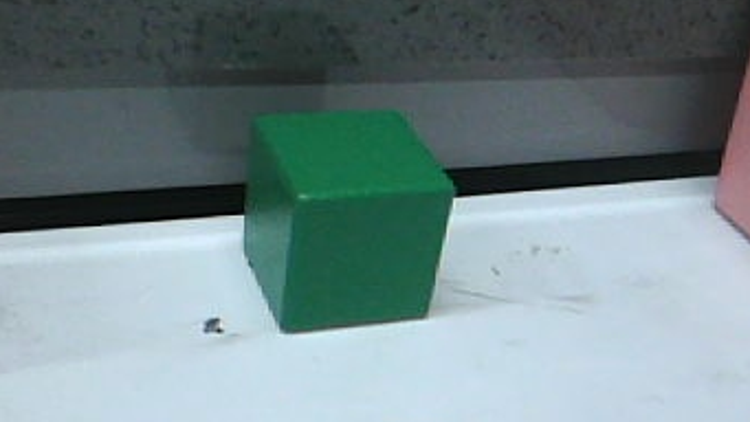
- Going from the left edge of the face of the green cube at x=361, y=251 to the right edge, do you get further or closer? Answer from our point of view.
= Further.
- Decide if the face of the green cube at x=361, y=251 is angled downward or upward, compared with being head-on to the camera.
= Down.
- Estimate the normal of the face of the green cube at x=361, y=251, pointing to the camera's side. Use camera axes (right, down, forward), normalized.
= x=0.32, y=0.51, z=-0.80
